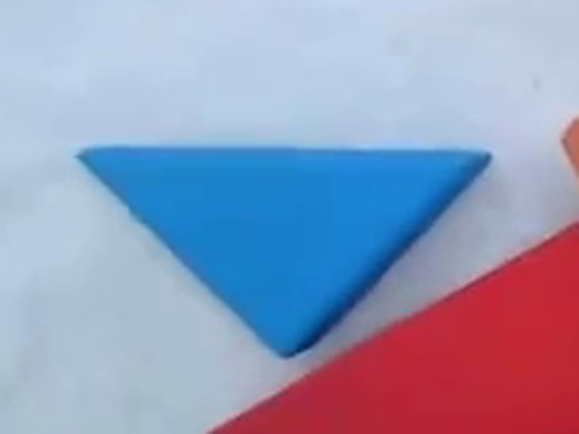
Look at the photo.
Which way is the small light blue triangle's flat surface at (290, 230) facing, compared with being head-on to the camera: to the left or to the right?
left
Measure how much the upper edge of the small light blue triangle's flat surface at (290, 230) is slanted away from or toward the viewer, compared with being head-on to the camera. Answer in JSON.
{"direction": "toward", "degrees": 8}
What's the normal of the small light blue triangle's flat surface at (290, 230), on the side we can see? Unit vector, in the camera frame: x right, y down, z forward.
[-0.40, 0.12, -0.91]
